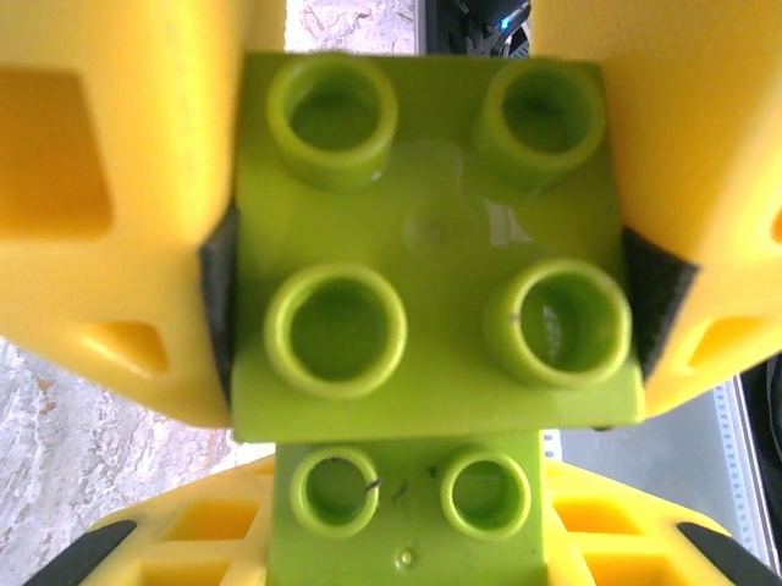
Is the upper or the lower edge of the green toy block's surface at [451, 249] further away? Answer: The upper edge
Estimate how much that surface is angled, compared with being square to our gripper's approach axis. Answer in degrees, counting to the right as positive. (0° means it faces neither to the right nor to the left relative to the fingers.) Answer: 3
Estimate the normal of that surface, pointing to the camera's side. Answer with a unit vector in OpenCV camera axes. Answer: [0.02, -0.12, -0.99]
